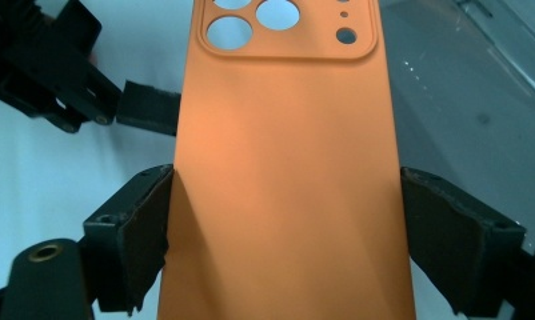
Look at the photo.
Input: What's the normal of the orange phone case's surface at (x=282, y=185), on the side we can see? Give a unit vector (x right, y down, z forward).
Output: (0.02, -0.25, -0.97)
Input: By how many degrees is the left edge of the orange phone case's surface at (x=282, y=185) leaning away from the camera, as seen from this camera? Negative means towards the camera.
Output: -4
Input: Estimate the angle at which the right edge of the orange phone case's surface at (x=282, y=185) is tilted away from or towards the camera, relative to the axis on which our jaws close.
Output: 1 degree towards
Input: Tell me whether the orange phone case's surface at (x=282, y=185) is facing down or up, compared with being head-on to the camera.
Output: up
